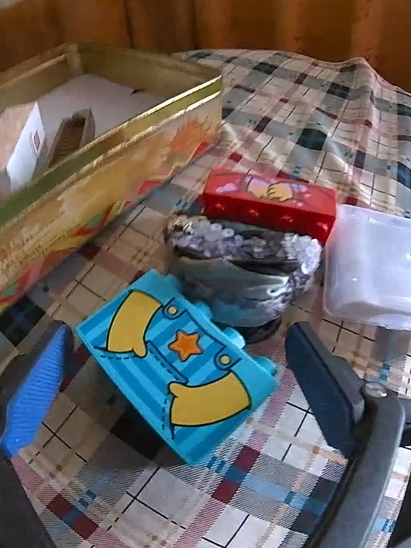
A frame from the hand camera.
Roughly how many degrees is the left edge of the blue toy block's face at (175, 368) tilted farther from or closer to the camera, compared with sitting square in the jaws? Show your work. Normal (right, down, forward): x=-0.05, y=-0.52, z=-0.85
Line between the fingertips: x=1.00, y=0.00, z=0.09
Result: 8° farther from the camera
